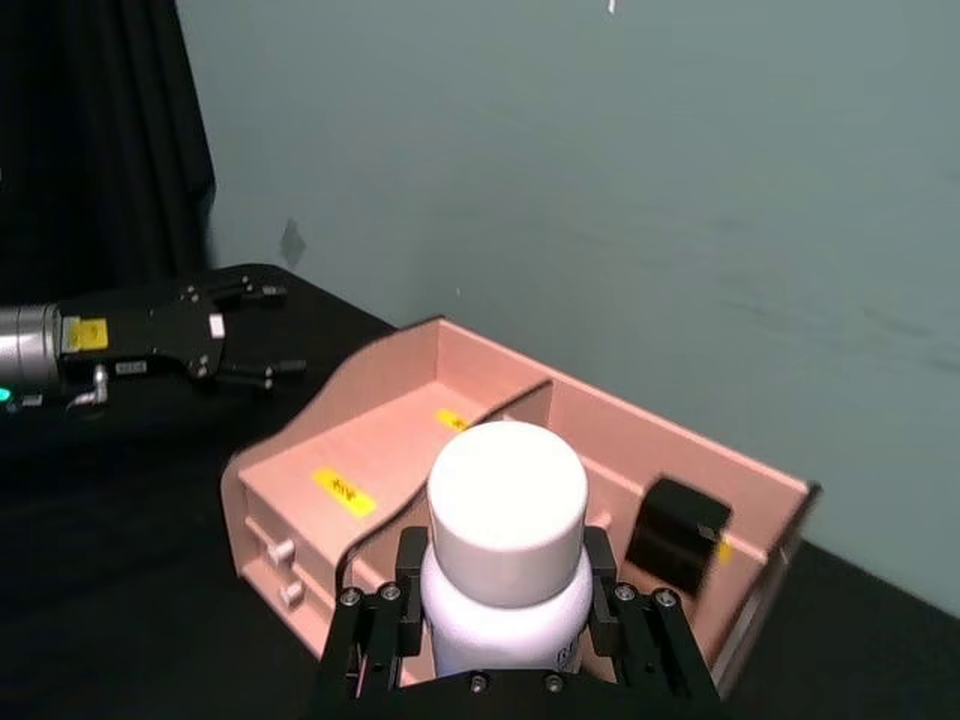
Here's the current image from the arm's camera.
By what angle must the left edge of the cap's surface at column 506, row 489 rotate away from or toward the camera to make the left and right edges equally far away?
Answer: Turn it 2 deg toward the camera.
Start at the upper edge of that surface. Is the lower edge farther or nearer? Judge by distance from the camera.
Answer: Nearer.
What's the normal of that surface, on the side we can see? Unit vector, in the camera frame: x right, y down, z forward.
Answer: x=-0.05, y=-0.79, z=-0.61
